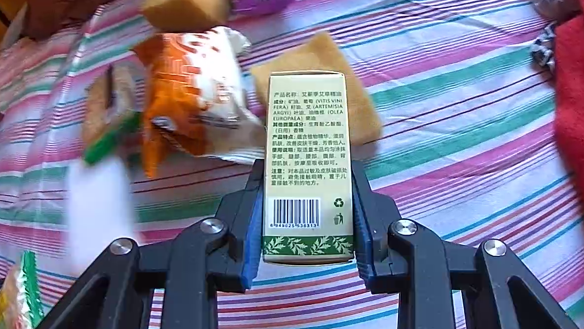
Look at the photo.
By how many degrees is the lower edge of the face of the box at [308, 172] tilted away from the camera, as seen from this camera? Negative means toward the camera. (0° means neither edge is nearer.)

-13

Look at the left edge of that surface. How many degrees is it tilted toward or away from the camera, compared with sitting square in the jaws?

Away by 1°

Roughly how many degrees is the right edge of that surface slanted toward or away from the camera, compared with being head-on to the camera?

Toward by 1°

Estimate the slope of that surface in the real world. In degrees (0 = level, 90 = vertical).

11°

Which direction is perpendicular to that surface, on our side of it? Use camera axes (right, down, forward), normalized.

[-0.06, -0.24, -0.97]

